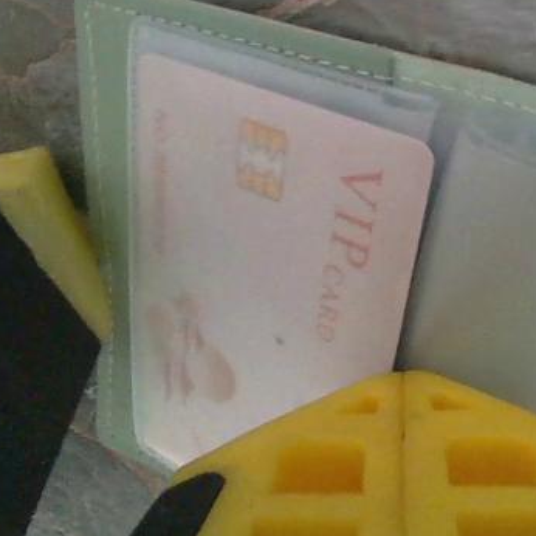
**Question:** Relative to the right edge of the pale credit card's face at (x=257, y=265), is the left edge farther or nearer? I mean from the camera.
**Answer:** Farther.

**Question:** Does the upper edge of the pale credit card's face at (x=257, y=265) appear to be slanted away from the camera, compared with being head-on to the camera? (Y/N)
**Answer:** N

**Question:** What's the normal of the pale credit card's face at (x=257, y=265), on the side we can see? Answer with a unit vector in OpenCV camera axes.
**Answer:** x=-0.60, y=0.36, z=-0.72

